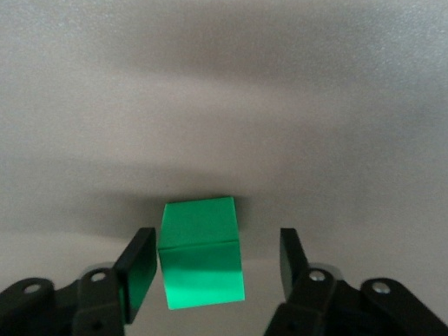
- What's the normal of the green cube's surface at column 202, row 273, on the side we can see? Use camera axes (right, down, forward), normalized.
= [0.01, 0.35, -0.94]
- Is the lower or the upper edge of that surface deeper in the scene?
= the lower edge
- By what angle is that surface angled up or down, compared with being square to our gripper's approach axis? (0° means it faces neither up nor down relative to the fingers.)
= 9 degrees down
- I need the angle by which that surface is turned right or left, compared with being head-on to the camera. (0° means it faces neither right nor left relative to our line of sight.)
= 3 degrees left
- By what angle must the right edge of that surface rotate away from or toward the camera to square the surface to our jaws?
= turn it 3 degrees toward the camera
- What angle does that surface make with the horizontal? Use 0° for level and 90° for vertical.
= 6 degrees
